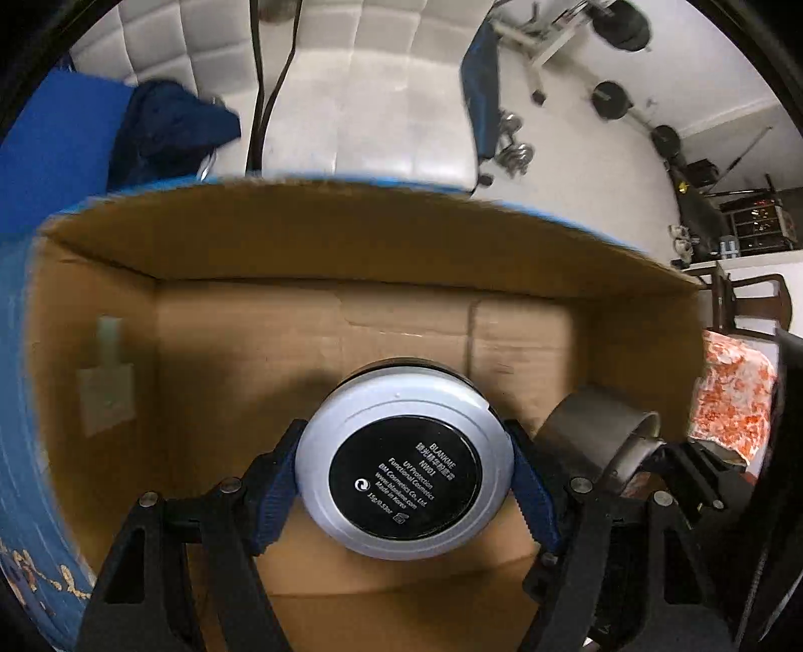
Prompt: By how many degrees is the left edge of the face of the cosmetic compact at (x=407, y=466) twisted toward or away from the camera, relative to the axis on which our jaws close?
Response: toward by 2°

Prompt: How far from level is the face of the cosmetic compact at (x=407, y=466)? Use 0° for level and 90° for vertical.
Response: 12°

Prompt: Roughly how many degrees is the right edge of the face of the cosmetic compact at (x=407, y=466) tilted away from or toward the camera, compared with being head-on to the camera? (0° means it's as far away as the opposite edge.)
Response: away by 4°

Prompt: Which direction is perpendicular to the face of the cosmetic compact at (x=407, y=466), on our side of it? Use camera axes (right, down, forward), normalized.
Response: (0.04, -0.04, -1.00)

